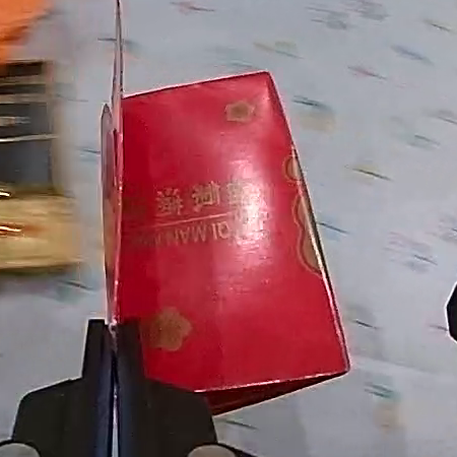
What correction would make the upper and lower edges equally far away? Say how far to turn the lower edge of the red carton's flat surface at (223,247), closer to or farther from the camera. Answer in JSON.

{"turn": "farther", "degrees": 27}

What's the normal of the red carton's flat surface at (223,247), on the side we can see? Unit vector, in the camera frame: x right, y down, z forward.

(-0.08, -0.47, -0.88)

